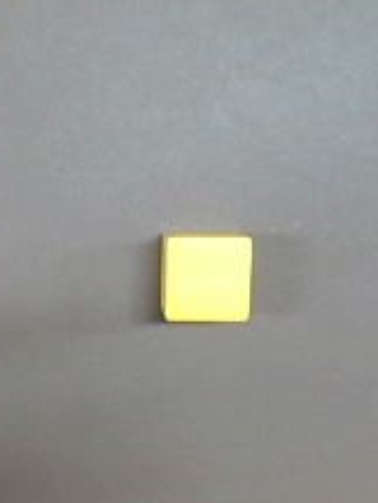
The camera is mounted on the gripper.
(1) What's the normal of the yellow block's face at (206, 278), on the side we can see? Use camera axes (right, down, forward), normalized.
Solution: (0.03, 0.03, -1.00)
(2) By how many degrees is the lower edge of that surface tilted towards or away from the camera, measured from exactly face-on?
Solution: 3° away from the camera
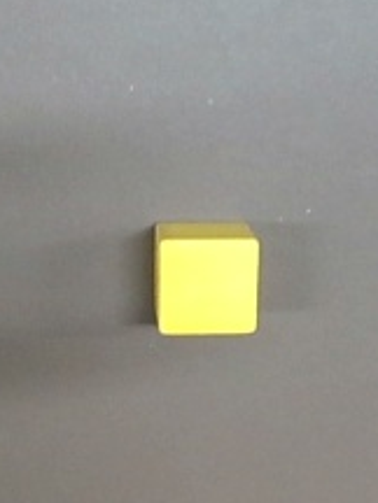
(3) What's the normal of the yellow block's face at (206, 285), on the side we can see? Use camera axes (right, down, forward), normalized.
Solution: (0.04, 0.16, -0.99)
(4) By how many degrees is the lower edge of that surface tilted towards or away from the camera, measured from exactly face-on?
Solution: 12° away from the camera
